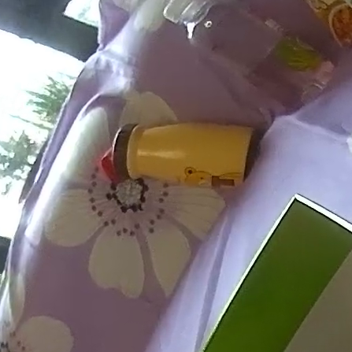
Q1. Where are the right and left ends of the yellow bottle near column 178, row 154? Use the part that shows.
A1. column 256, row 158 and column 100, row 154

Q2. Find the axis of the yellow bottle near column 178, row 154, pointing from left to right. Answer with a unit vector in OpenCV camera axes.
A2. (0.94, 0.06, -0.34)

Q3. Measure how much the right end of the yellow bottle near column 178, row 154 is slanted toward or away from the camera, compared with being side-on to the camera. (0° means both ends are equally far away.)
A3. 21° toward

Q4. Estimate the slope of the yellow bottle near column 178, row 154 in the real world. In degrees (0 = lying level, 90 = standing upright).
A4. 49°

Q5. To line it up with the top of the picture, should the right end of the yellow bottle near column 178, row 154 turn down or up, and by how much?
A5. turn it 1° up

